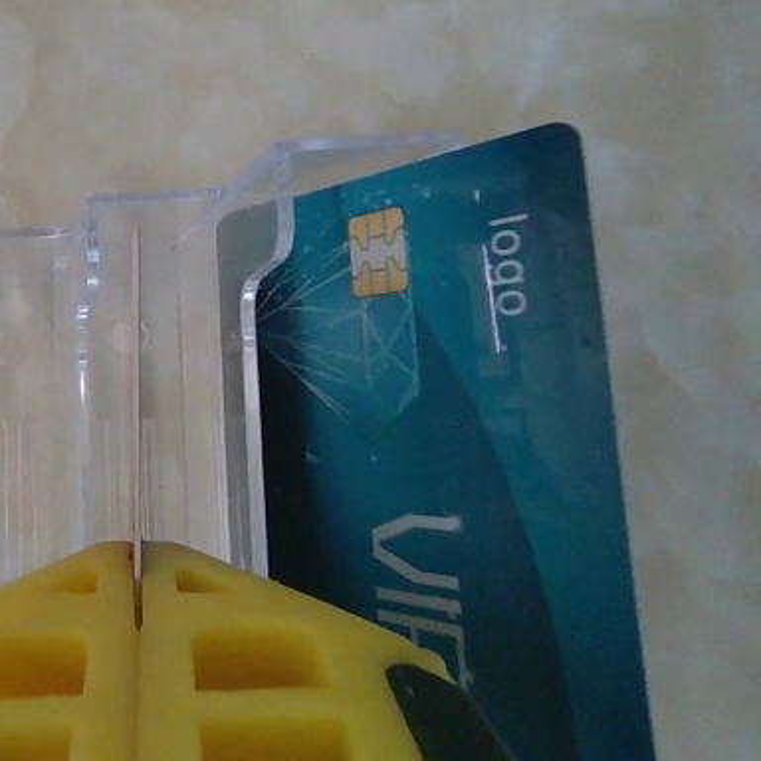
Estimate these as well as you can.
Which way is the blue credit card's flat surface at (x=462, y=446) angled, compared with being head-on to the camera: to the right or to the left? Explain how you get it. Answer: Normal (right, down, forward): (-0.55, 0.00, -0.83)
Result: to the left
